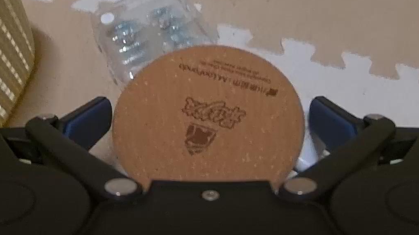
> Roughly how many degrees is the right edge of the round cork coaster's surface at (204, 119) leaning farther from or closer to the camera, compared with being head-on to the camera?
Farther from the camera by 2 deg.
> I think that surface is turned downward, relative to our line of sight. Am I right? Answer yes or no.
No.
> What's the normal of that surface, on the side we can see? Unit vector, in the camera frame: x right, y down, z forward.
(0.04, -0.44, -0.90)
